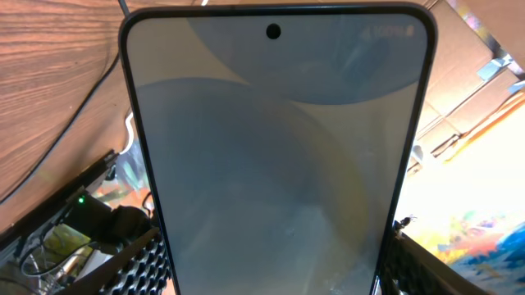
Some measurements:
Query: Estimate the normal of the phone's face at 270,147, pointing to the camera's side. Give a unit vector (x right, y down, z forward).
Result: x=-0.03, y=0.39, z=-0.92
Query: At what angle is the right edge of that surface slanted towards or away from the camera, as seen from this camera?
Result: 0 deg
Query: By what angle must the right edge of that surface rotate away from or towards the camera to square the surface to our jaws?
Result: turn it 2 deg away from the camera
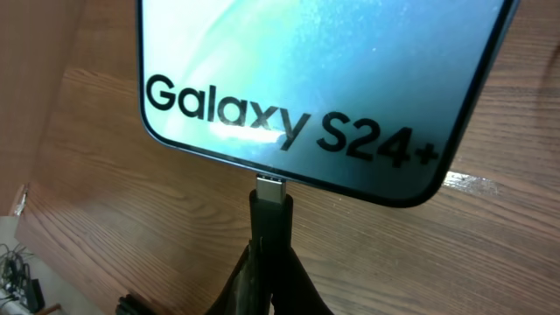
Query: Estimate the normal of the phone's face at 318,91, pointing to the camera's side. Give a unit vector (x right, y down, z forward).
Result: x=-0.24, y=0.29, z=-0.93
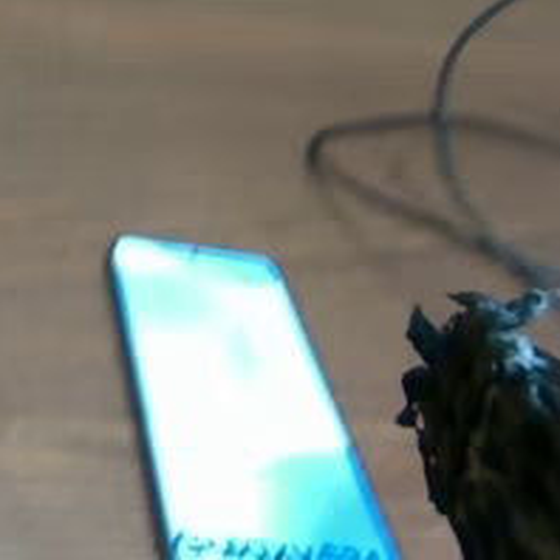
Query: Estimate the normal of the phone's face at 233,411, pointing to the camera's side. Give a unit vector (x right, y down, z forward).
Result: x=0.35, y=-0.74, z=-0.57
